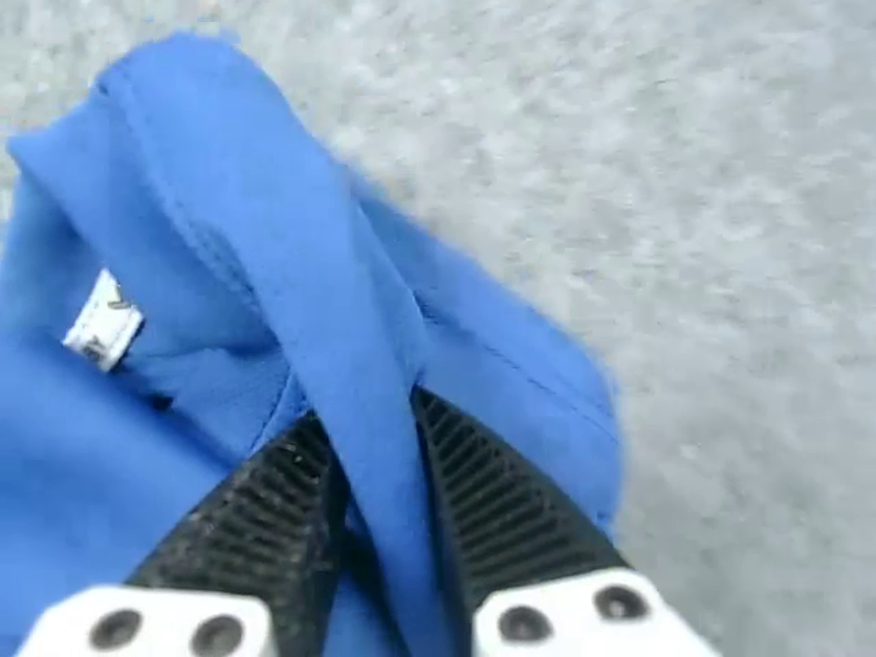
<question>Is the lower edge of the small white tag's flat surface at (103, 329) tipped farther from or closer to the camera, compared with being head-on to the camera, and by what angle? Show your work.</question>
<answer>Normal (right, down, forward): (0.04, -0.03, -1.00)
Result: Closer to the camera by 2°.</answer>
